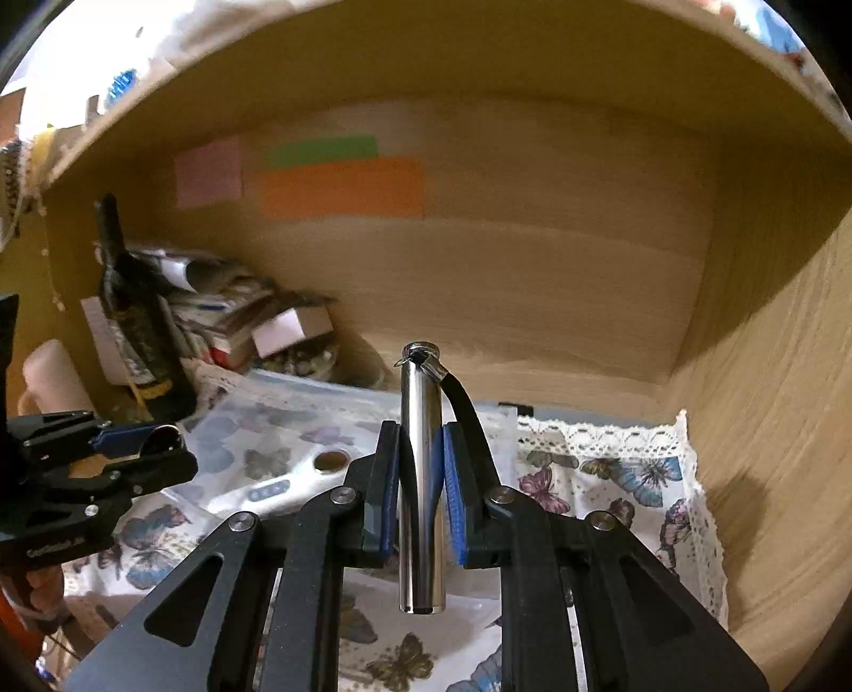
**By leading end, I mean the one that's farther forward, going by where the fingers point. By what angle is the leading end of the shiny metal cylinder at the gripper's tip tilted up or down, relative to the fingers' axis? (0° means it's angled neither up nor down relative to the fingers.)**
43° up

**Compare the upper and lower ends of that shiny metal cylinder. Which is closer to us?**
lower

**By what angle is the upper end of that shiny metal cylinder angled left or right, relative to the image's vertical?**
0°

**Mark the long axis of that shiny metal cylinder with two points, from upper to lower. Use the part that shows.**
column 420, row 341 and column 422, row 614

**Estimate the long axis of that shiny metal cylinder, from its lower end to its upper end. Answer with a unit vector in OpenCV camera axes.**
x=-0.02, y=-0.84, z=0.55

